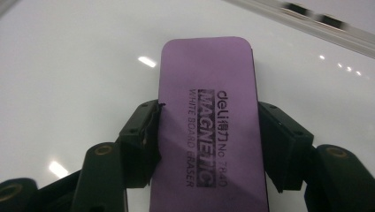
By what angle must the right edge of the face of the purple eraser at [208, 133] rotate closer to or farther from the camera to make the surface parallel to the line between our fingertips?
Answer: Turn it farther from the camera by 6°
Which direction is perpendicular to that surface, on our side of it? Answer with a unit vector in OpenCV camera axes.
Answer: (-0.09, -0.25, -0.96)
